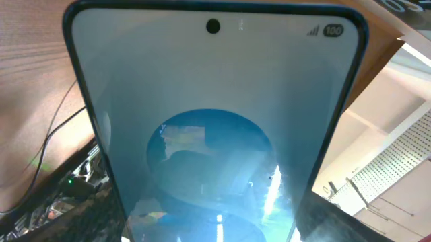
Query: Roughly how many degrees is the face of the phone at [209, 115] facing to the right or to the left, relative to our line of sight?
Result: 5° to the left
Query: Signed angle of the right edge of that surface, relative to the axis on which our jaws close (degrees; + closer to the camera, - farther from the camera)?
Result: 3
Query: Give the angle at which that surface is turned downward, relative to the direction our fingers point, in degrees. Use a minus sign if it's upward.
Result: 3
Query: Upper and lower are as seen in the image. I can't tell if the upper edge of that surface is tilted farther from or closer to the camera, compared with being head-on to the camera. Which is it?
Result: Closer to the camera
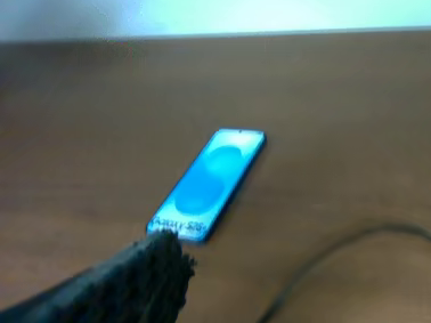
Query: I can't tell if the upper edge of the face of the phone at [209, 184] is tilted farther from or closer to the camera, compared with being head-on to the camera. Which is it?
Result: Farther from the camera
